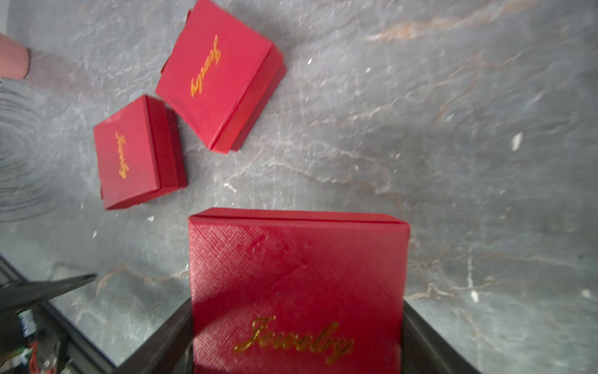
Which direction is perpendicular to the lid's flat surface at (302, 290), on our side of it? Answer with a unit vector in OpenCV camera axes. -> (-0.01, 0.01, -1.00)
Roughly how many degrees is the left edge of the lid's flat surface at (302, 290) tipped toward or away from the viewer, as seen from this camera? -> 0°
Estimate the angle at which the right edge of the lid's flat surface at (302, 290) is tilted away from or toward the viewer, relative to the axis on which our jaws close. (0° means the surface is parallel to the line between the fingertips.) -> 2° toward the viewer
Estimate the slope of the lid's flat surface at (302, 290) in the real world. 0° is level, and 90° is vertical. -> 20°
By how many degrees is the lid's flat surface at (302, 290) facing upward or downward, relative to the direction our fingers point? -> 26° upward
